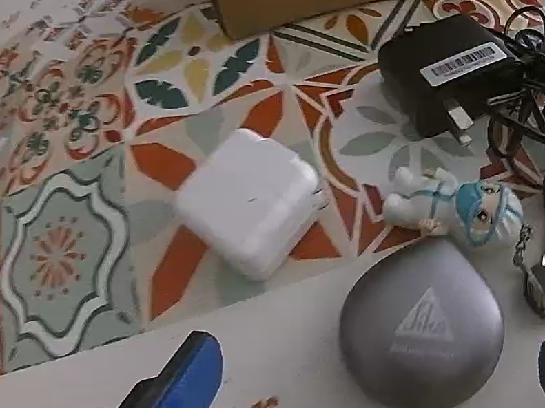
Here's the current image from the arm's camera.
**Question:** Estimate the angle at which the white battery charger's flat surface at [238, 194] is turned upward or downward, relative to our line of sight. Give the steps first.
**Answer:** Normal (right, down, forward): (-0.23, -0.43, -0.87)
Result: upward by 28 deg

